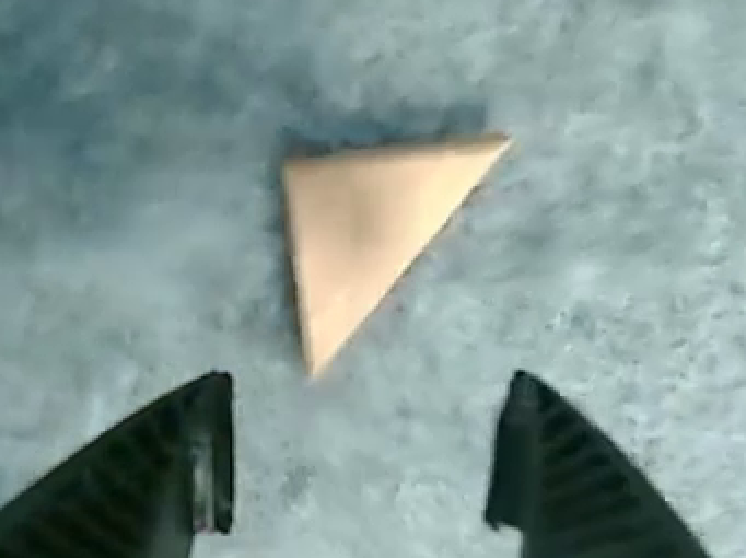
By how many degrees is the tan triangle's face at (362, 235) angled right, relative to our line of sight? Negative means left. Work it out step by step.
Normal (right, down, forward): [0.13, 0.33, -0.93]
Result: 7
